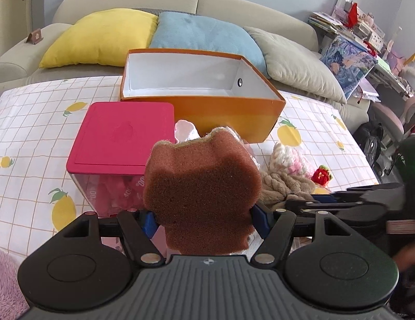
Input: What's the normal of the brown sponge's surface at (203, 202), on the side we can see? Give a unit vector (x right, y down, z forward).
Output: x=0.08, y=0.42, z=-0.90
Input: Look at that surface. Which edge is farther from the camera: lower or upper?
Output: The lower edge.
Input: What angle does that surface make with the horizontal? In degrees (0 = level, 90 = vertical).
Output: 64 degrees.
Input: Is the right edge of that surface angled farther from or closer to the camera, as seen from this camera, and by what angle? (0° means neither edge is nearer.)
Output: 5 degrees farther from the camera.
